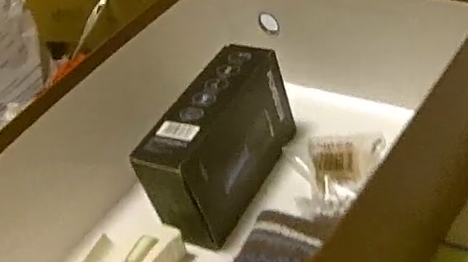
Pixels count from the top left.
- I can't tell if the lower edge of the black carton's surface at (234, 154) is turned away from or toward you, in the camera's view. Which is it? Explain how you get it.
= Normal (right, down, forward): x=0.82, y=0.11, z=-0.57
Result: Away.
